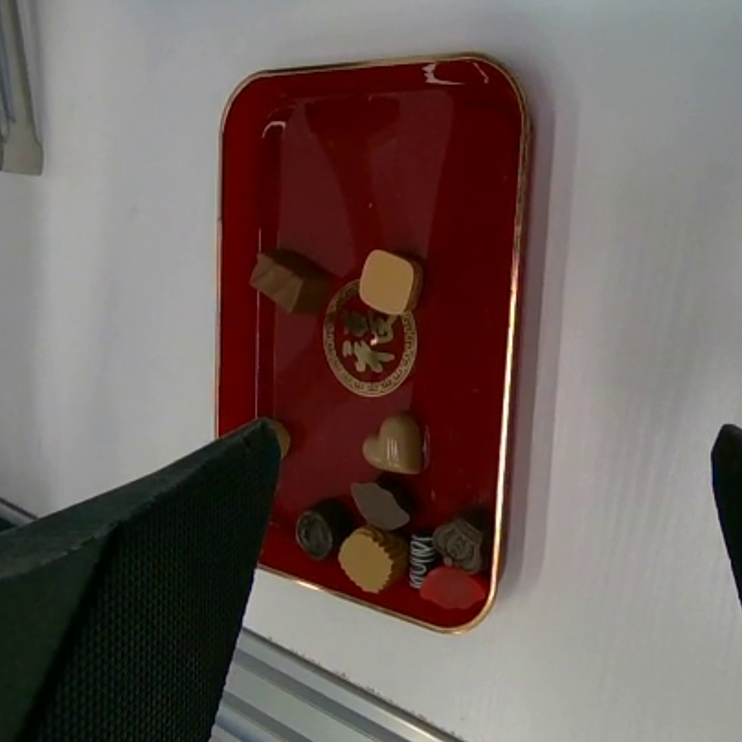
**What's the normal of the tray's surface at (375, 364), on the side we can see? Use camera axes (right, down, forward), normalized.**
x=-0.63, y=0.09, z=-0.77

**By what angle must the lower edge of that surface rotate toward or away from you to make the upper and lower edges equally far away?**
Turn it 6° toward me.

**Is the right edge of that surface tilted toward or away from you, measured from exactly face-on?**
Toward me.

